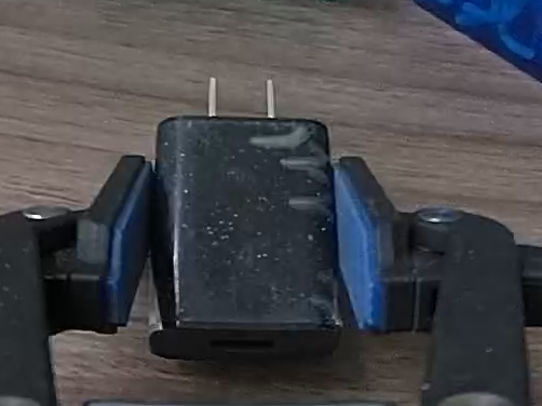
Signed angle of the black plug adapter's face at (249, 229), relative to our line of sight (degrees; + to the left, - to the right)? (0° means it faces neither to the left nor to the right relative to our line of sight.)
-4
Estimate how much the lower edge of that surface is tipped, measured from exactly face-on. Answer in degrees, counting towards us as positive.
25
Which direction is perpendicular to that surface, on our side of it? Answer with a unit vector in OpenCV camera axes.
(0.08, -0.46, -0.89)
